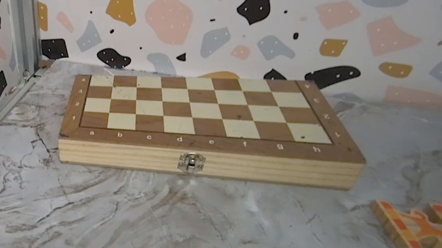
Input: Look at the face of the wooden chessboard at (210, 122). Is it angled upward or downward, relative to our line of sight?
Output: up
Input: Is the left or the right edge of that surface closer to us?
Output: left
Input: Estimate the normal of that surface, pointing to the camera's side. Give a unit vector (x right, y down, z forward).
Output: [0.20, -0.81, -0.55]
